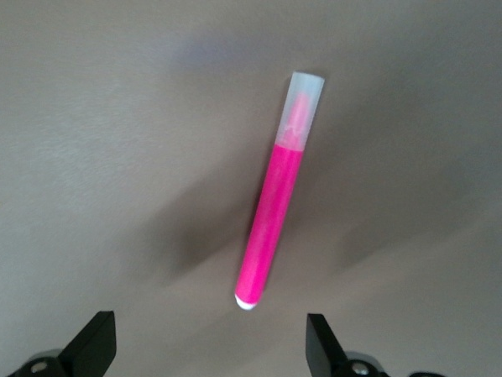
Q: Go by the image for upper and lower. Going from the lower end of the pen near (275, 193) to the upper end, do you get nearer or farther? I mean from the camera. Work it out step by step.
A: Ends: upper (306, 73); lower (245, 309)
Axis, lower to upper (right, down, forward): x=0.22, y=-0.94, z=-0.26
Result: nearer
